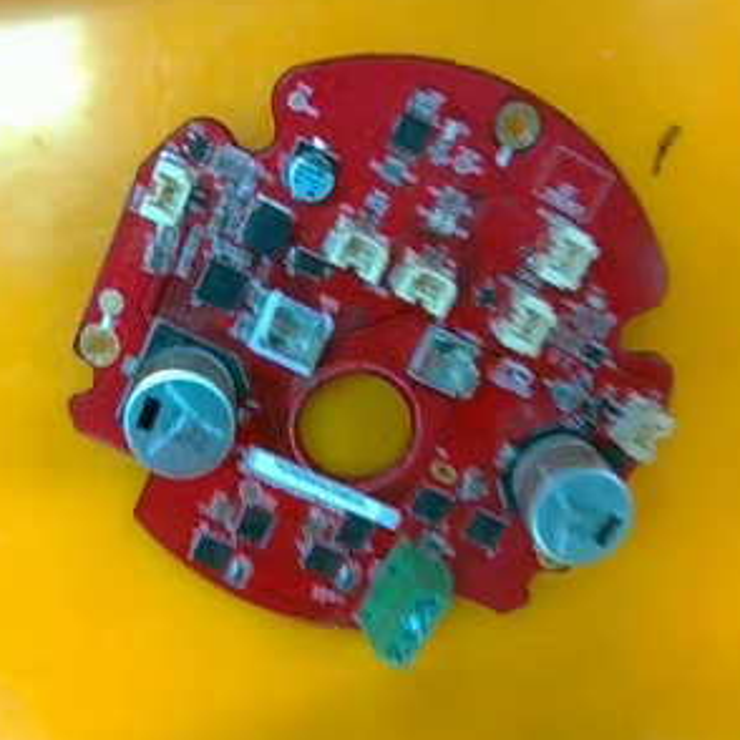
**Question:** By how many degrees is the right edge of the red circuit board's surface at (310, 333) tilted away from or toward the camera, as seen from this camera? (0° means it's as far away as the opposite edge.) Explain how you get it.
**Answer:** Normal (right, down, forward): x=0.08, y=0.30, z=-0.95
Result: away from the camera by 2°

